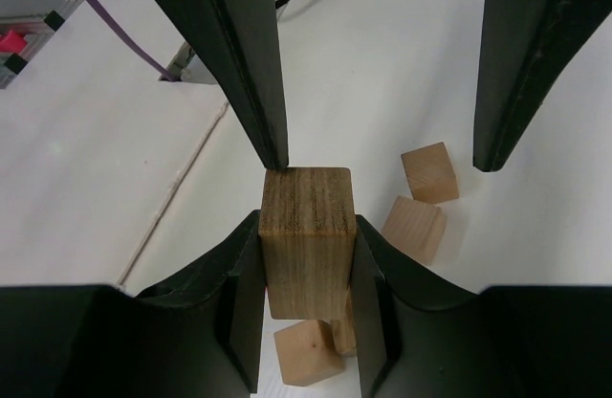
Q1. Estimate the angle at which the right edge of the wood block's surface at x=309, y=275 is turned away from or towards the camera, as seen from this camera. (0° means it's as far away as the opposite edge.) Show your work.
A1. Normal (right, down, forward): x=-0.01, y=0.74, z=-0.67
Result: 0 deg

